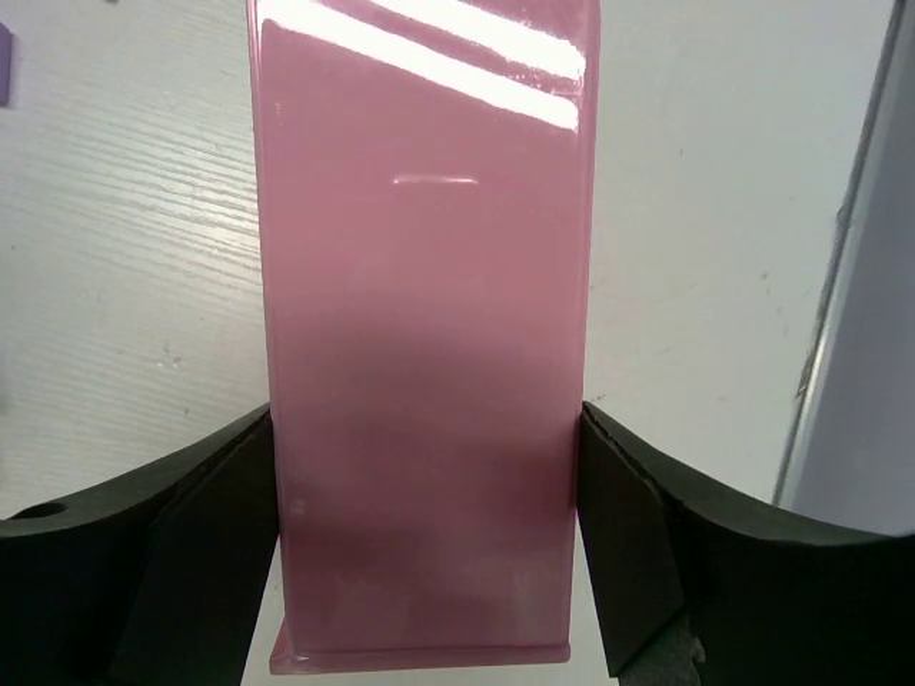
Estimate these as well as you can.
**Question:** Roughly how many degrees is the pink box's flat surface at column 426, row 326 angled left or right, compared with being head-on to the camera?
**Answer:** right by 1°

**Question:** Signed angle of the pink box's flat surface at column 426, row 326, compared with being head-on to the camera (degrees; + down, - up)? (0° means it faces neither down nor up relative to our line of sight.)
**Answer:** 9

